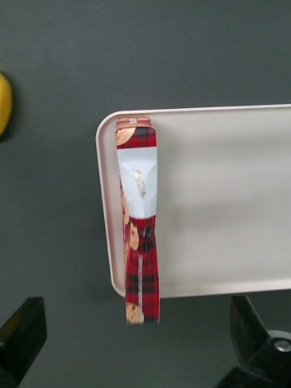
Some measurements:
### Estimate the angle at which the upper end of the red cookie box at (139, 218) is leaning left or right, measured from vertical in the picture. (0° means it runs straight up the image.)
2 deg left

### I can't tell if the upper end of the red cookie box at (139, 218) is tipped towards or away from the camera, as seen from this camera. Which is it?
towards the camera

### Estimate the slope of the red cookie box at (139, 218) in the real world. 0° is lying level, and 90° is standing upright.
4 deg

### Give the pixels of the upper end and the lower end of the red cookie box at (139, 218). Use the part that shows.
(135, 118) and (143, 323)

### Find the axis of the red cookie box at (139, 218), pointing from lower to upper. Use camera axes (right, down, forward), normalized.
(-0.03, -0.97, -0.25)

